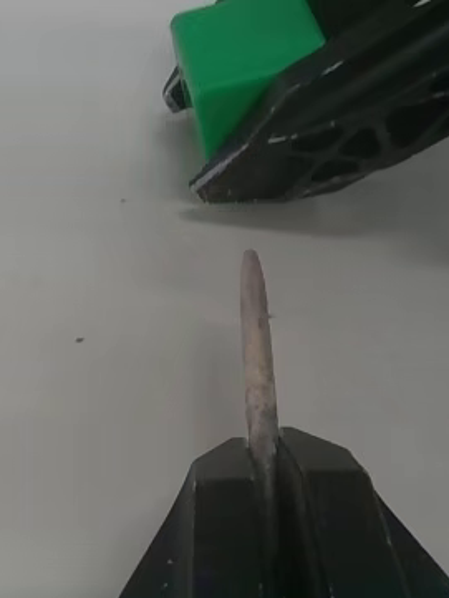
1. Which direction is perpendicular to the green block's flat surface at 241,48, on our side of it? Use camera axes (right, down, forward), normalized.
(-0.11, -0.59, -0.80)
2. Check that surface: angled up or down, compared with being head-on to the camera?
up
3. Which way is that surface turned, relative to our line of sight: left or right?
left
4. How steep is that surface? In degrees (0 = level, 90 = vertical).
10 deg
